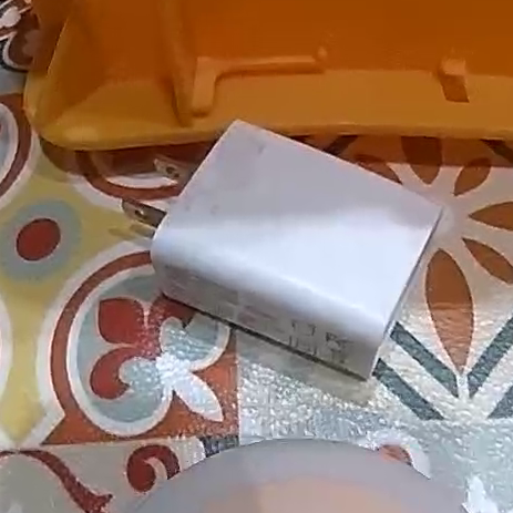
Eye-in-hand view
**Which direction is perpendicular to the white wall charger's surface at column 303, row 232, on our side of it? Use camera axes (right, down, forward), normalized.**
x=-0.04, y=-0.50, z=-0.86

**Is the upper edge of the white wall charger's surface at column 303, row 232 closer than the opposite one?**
No.

